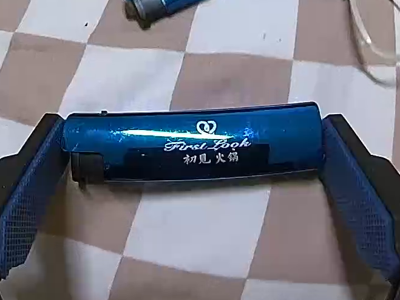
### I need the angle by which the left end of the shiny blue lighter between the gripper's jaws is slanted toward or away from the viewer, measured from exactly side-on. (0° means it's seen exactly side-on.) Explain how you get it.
Ends: left (62, 144); right (322, 138)
Axis, right to left (right, down, forward): [-1.00, 0.03, -0.03]
Result: toward the viewer by 1 deg

